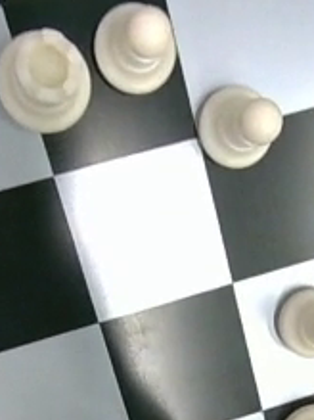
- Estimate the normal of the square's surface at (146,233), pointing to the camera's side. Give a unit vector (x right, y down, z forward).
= (0.17, 0.03, -0.98)
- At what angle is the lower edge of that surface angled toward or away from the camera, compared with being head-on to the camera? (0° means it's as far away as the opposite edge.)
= Away by 3 degrees
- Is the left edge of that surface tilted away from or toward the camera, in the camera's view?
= Toward
